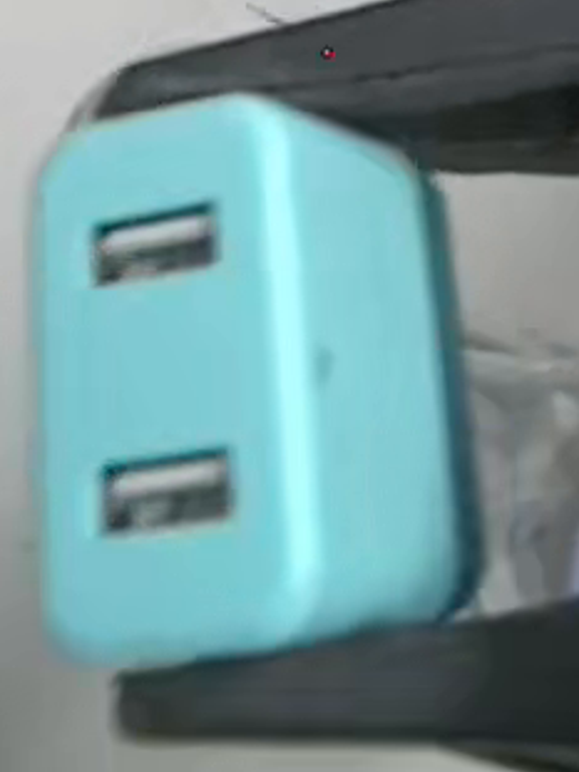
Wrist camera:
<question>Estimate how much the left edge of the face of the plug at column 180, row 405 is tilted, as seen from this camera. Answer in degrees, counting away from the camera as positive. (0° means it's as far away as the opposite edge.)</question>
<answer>27</answer>
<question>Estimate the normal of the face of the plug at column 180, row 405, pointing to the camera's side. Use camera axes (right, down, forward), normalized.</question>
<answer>[-0.40, -0.01, -0.92]</answer>
